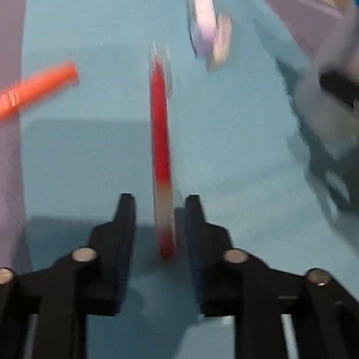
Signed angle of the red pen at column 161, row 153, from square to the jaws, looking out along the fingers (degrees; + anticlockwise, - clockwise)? 3
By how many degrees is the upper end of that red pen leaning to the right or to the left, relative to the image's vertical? 3° to the left
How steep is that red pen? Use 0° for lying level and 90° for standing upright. 0°
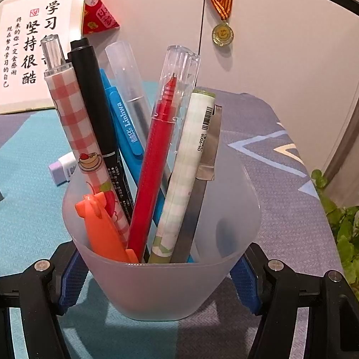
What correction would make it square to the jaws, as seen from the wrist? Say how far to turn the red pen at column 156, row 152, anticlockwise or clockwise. Turn it 13° anticlockwise
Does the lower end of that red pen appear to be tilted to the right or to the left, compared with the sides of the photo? To the left
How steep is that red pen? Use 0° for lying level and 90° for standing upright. 60°
